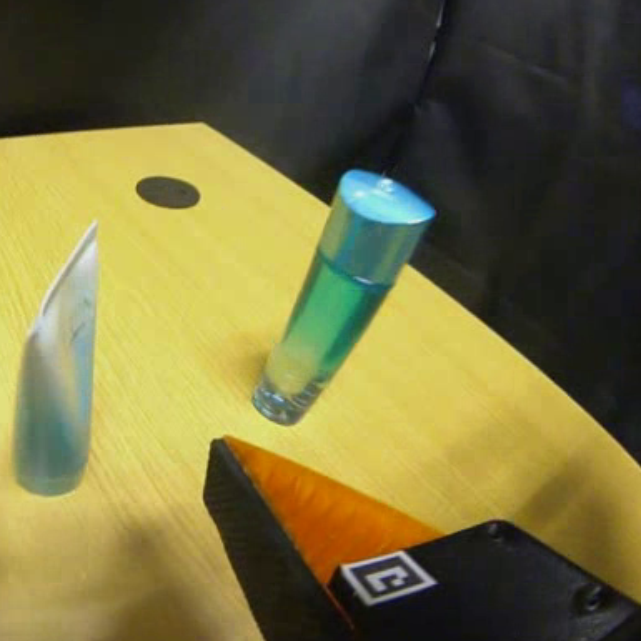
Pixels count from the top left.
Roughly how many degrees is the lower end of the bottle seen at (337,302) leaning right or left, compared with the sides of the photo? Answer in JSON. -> {"direction": "left", "degrees": 27}
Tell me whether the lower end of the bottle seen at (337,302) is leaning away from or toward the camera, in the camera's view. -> away
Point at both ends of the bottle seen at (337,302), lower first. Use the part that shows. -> (270,419) and (392,179)
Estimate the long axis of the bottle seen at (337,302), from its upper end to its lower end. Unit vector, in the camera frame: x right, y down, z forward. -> [-0.31, 0.69, 0.65]
